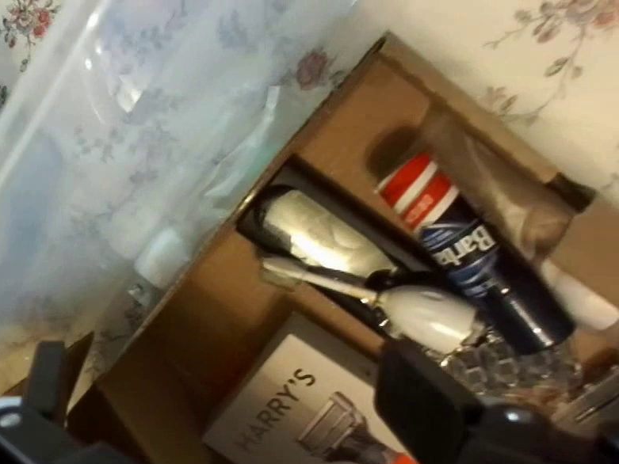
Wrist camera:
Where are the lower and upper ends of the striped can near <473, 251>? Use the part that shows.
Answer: <555, 345> and <399, 167>
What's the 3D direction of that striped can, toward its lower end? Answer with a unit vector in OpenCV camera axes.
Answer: (0.63, 0.78, 0.03)
